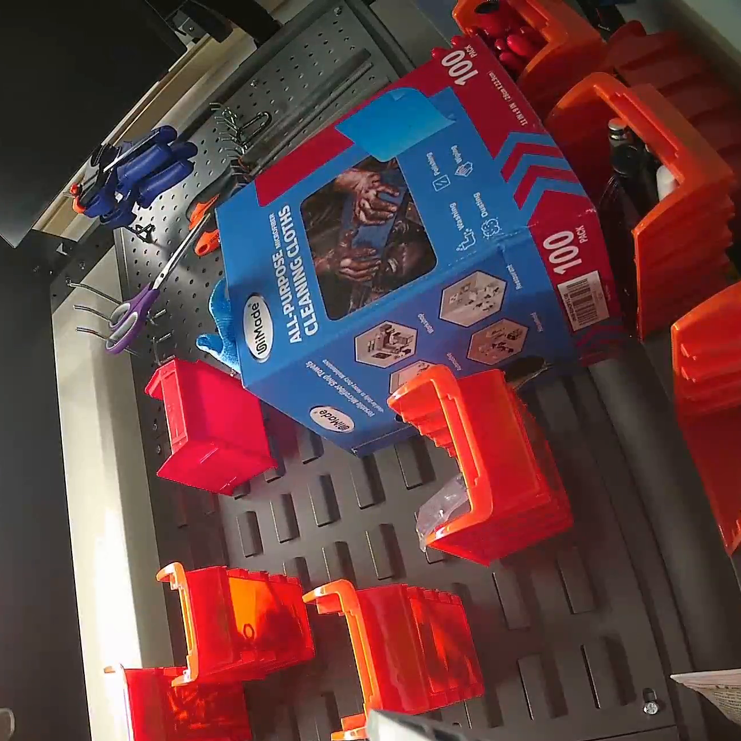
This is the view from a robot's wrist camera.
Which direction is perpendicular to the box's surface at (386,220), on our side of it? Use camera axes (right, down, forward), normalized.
x=-0.43, y=-0.39, z=-0.81

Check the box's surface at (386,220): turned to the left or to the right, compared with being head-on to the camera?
left

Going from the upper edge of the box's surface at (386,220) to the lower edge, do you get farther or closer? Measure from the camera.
closer

